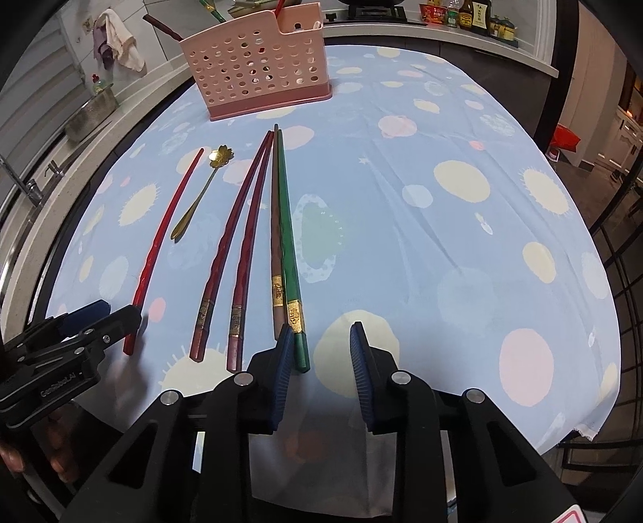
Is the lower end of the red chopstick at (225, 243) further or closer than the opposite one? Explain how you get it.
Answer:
Ends: lower (195, 361); upper (270, 130)
Axis, upper to lower (right, down, forward): x=-0.08, y=0.86, z=-0.50
Result: closer
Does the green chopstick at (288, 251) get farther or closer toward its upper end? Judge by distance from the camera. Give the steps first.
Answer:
Ends: upper (279, 129); lower (303, 372)
Axis, lower to upper (right, down, forward): x=-0.15, y=-0.83, z=0.53
Result: farther
